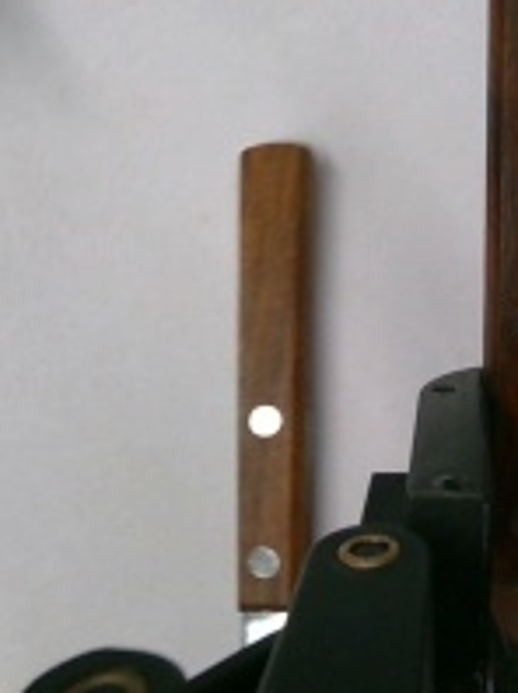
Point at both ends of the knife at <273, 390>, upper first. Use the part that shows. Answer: <278, 143> and <269, 641>
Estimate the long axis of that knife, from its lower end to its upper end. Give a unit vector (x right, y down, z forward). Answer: (0.03, -0.97, 0.23)
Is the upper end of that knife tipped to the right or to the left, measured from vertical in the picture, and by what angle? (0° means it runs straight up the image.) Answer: 1° right
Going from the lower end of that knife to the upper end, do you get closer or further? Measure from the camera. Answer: Further
